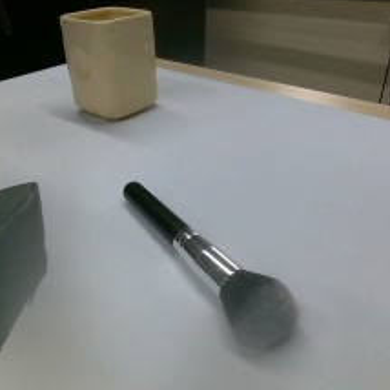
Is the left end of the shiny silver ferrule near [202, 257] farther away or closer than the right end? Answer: farther away
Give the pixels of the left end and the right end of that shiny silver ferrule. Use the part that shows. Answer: [177, 233] and [228, 281]
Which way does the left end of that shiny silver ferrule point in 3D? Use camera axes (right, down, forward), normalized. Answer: x=-0.56, y=-0.43, z=0.71
